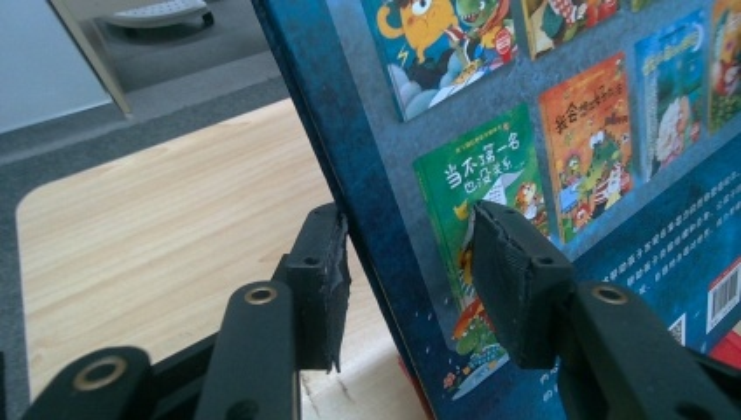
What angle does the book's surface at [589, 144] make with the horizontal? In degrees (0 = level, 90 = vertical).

53 degrees

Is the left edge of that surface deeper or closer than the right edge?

closer

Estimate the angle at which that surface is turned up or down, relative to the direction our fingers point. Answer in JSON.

{"direction": "up", "degrees": 7}

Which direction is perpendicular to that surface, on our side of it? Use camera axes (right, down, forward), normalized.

[0.40, 0.18, -0.90]

